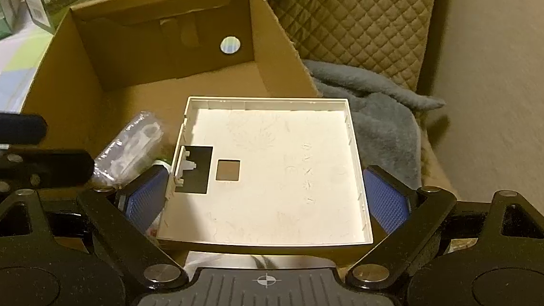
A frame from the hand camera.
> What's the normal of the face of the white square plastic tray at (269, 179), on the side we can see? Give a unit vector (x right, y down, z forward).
x=0.02, y=-0.59, z=-0.81
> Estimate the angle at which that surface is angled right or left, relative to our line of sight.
right by 1 degree
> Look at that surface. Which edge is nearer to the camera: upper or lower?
lower
